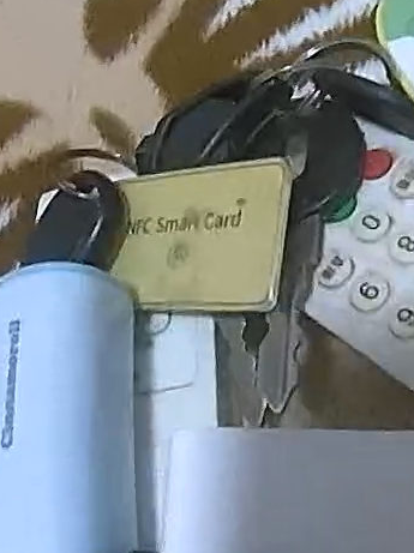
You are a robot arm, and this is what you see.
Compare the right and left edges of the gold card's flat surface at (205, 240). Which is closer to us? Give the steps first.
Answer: Normal (right, down, forward): (-0.50, -0.32, -0.80)
Result: The right edge.
